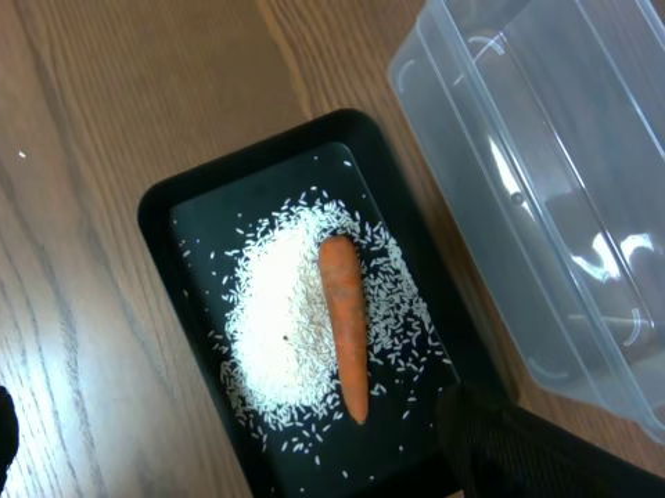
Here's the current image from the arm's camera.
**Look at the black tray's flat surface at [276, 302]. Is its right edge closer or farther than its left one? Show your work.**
Normal (right, down, forward): x=0.27, y=-0.13, z=-0.95
Result: Farther

